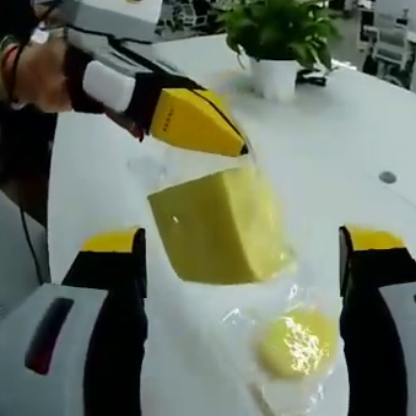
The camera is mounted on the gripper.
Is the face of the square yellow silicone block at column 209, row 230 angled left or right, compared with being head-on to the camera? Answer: left
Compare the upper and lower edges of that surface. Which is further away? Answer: lower
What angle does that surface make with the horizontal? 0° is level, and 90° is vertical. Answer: 68 degrees
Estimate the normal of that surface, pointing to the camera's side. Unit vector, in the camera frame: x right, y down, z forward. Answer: x=-0.69, y=0.26, z=-0.67
